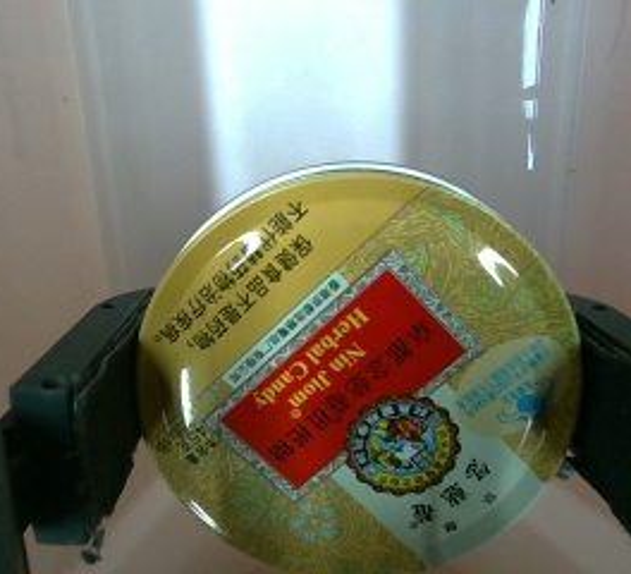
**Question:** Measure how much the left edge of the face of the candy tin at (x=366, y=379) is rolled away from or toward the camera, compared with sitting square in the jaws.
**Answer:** 2 deg away

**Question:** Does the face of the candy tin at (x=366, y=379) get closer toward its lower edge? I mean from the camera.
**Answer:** No

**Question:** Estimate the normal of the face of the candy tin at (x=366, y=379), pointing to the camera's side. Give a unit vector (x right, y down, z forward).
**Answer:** [0.00, 0.23, -0.97]

